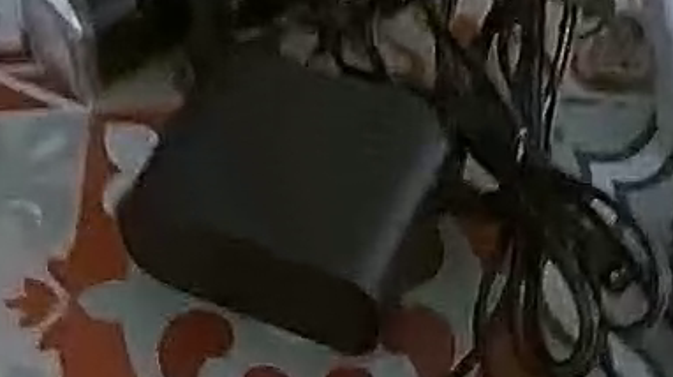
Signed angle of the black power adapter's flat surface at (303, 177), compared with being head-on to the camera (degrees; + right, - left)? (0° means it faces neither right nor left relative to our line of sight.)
1

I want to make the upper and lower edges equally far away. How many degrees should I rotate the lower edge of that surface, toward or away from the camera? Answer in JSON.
{"turn": "away", "degrees": 32}

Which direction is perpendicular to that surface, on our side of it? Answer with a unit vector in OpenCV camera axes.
[0.04, -0.52, -0.85]

